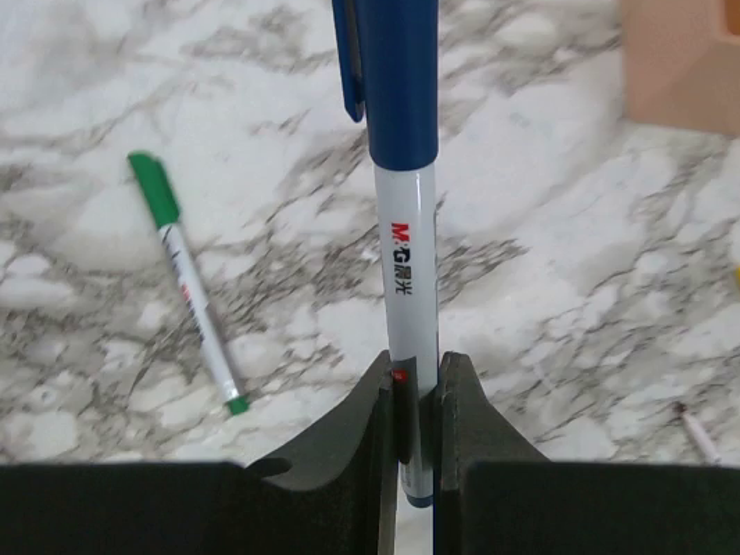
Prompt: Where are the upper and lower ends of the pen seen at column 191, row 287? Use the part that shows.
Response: column 142, row 150 and column 237, row 414

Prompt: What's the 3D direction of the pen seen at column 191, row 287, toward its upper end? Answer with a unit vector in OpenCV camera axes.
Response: x=-0.36, y=-0.92, z=0.16

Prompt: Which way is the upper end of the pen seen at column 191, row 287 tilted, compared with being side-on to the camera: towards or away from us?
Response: away from us

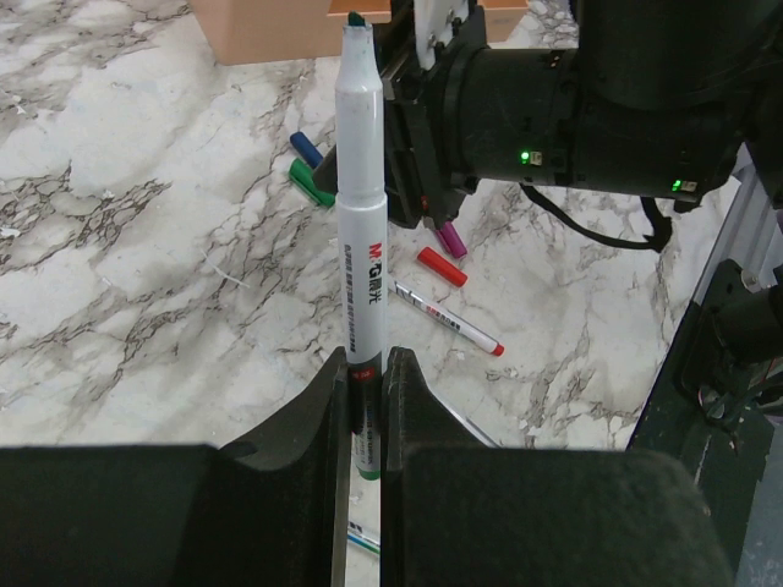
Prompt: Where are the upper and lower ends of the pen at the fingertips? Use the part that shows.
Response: column 355, row 12 and column 369, row 479

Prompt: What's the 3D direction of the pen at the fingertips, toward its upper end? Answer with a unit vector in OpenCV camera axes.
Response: x=0.01, y=-0.80, z=-0.60

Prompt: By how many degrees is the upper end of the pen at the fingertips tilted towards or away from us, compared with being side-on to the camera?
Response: towards us by 40°

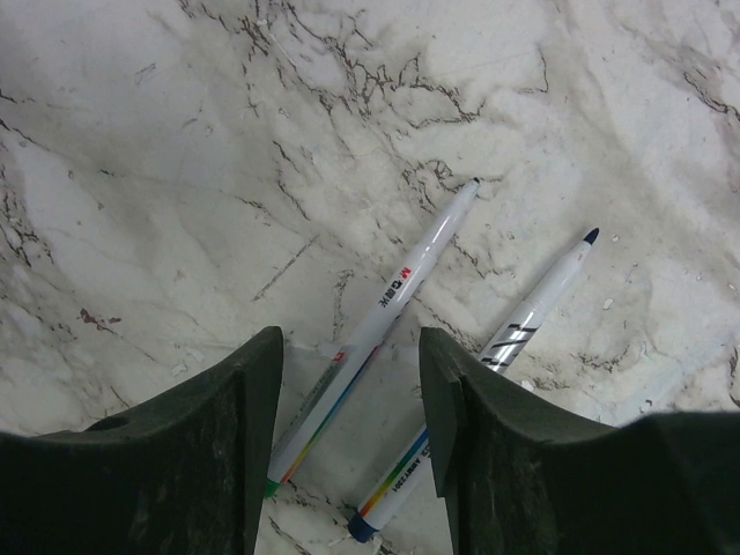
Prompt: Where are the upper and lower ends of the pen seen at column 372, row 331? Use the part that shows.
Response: column 477, row 179 and column 259, row 492

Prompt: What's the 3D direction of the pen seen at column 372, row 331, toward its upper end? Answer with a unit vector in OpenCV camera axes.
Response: x=0.57, y=-0.82, z=0.02

